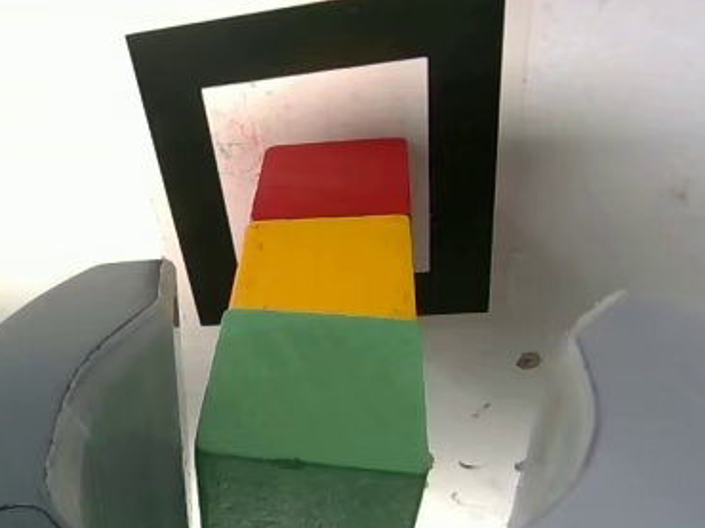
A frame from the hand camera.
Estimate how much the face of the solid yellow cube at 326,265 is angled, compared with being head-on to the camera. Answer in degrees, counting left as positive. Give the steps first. Normal (right, down, forward): [-0.01, -0.81, -0.59]
Result: 3
